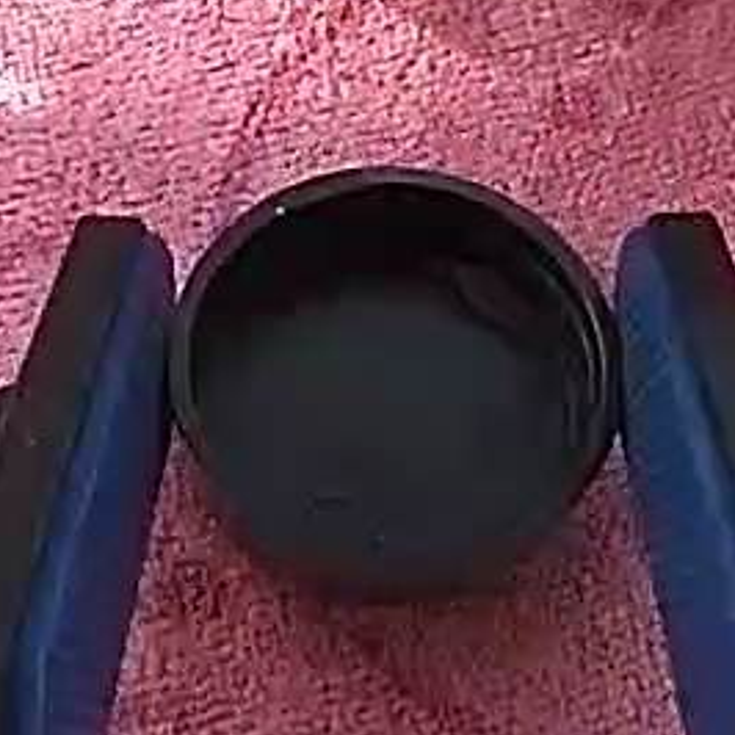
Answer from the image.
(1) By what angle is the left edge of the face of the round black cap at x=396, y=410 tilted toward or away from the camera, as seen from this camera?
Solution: toward by 1 deg
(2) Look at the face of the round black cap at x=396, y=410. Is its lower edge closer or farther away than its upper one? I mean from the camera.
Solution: closer
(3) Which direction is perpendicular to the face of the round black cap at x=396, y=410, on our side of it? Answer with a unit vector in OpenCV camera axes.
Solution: x=0.00, y=-0.34, z=-0.94
